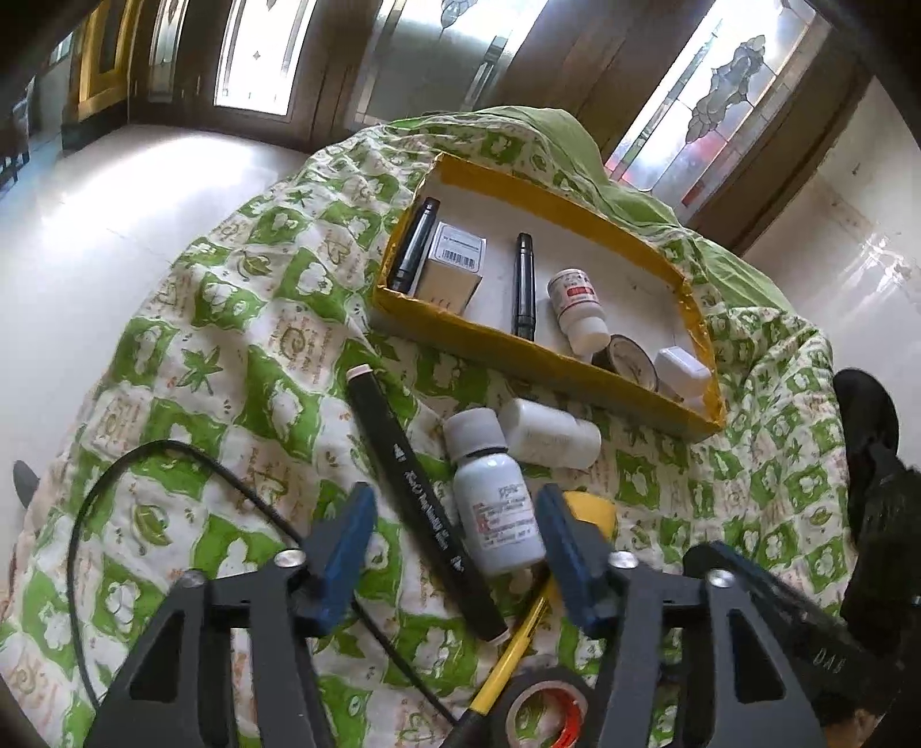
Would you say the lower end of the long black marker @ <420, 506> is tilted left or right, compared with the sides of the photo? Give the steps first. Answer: Ends: lower <496, 639>; upper <354, 367>
Result: Right
